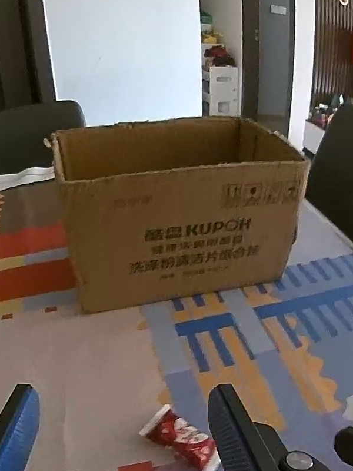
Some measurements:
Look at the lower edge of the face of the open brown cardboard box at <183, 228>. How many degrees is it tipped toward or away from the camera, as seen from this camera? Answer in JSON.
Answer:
{"direction": "away", "degrees": 35}
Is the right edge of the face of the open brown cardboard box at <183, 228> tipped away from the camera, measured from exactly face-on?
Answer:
Yes
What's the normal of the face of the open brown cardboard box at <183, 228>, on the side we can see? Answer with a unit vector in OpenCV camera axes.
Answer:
x=0.28, y=0.56, z=-0.78
